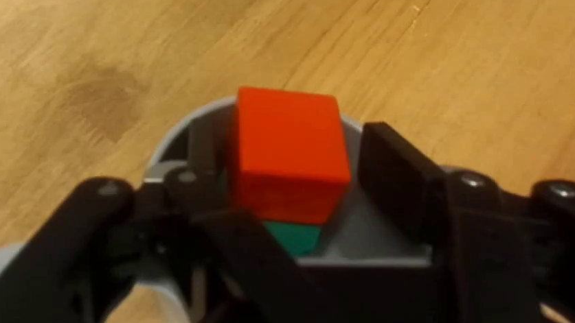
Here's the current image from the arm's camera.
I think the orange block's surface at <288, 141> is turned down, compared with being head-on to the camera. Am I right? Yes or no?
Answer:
No.
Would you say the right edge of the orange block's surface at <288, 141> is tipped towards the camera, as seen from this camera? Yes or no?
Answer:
No.
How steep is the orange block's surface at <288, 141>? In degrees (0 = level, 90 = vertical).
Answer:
26 deg.
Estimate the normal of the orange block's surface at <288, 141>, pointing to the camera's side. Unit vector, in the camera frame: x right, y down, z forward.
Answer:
x=0.19, y=-0.61, z=-0.77
